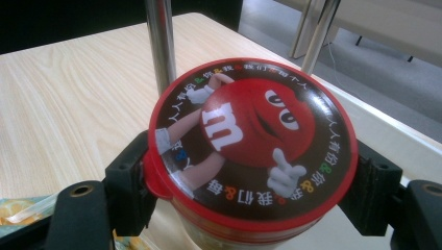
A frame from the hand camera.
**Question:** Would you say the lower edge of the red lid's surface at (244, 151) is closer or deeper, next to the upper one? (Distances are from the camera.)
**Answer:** Closer.

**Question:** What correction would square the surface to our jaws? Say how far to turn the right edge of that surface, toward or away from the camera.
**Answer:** Turn it toward the camera by 3 degrees.

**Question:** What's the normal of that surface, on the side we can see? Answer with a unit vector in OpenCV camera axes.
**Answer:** [0.06, -0.54, -0.84]

